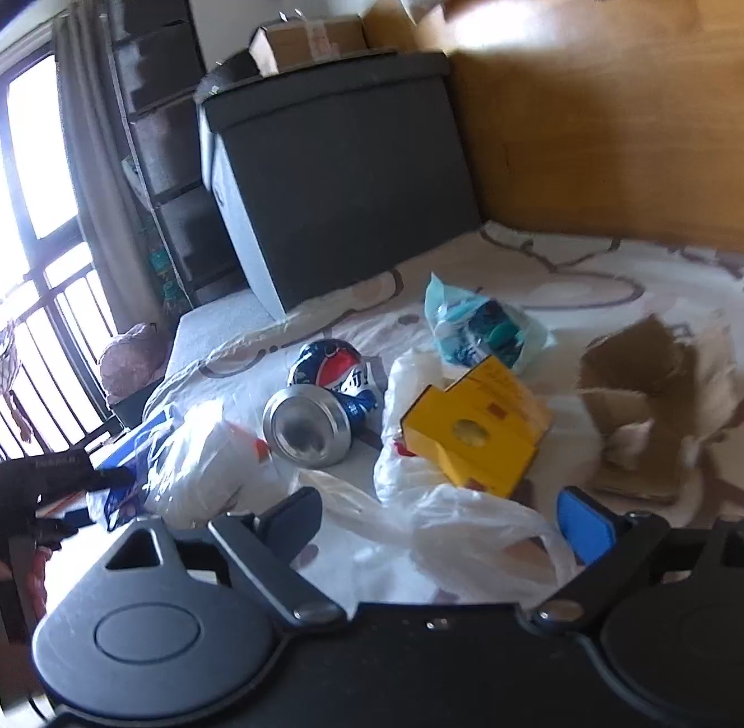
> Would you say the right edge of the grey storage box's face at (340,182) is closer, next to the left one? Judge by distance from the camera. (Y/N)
N
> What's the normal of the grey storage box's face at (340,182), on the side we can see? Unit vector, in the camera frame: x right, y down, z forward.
x=0.37, y=0.28, z=-0.88
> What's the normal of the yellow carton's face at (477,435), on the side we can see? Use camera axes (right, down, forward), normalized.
x=0.18, y=-0.57, z=-0.80
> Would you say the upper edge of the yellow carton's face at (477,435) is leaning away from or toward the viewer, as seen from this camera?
Away.
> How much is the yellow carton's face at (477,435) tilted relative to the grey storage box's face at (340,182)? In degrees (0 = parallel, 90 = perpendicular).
52 deg.
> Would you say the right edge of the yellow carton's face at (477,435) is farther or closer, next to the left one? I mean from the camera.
Farther.
